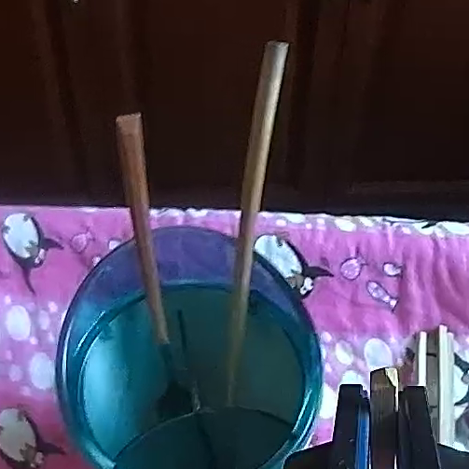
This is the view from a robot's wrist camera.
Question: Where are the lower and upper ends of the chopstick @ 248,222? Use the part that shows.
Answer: 229,405 and 276,41

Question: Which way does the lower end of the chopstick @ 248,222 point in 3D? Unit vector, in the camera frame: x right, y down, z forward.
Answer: x=-0.10, y=0.92, z=0.38

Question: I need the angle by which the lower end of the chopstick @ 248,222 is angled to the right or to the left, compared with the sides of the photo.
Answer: to the left by 7°

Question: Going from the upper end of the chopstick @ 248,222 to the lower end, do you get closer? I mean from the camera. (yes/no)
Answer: no

